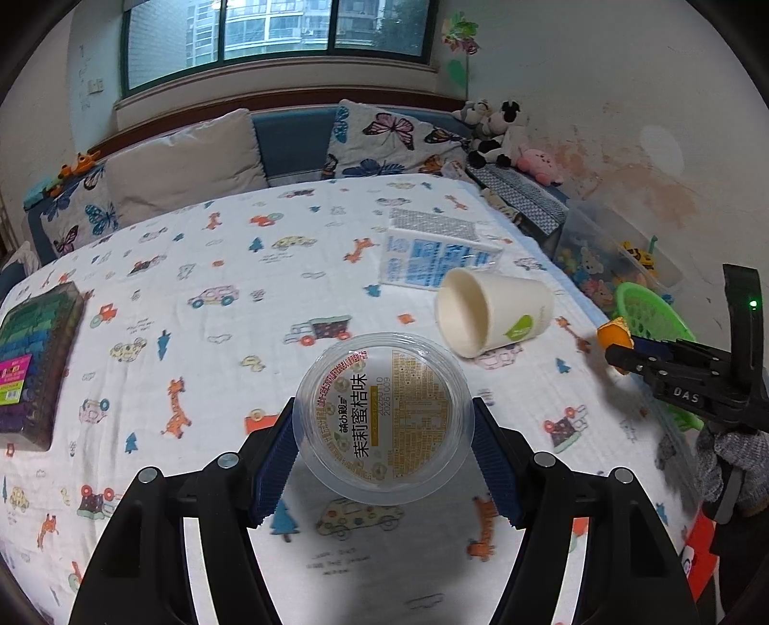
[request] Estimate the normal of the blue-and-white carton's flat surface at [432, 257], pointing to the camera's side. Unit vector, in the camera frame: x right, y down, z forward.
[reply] x=-0.06, y=0.71, z=-0.70
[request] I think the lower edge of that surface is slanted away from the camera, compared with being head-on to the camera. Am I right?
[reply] yes
